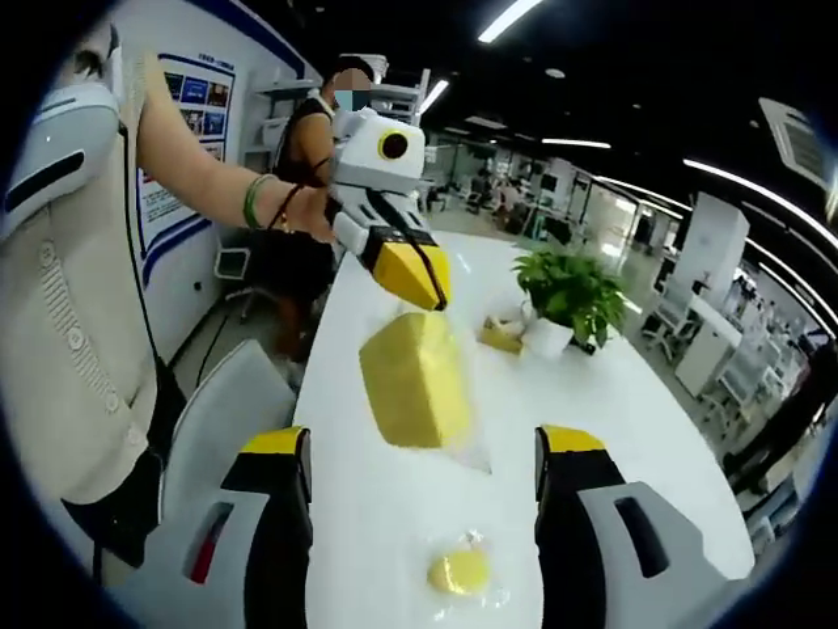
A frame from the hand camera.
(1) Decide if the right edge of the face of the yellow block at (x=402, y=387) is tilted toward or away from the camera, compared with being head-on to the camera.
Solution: Toward
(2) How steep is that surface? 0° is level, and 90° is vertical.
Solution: 74 degrees
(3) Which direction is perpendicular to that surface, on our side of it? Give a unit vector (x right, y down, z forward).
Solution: [-0.71, -0.01, -0.71]
